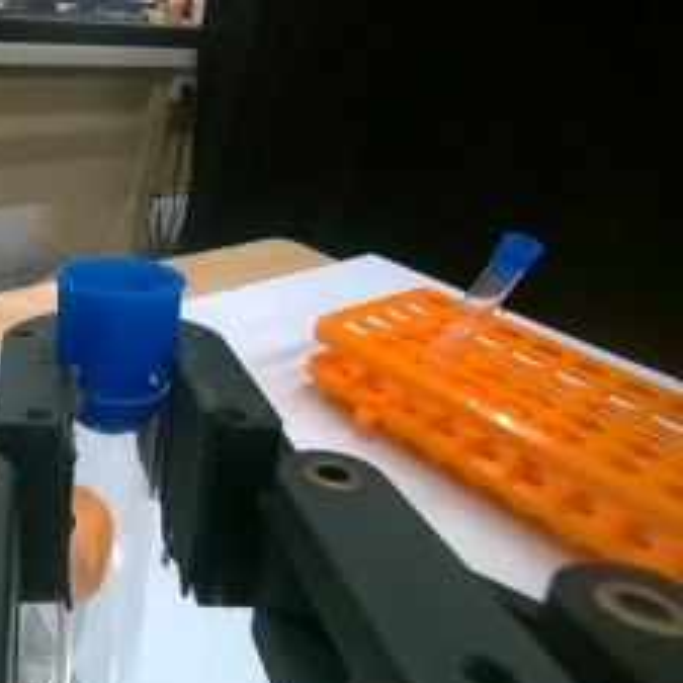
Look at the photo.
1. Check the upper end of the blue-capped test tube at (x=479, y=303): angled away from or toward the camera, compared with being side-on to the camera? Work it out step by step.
Ends: upper (x=529, y=238); lower (x=433, y=363)
Axis, lower to upper (right, down, forward): (0.38, -0.69, -0.62)
Result: toward
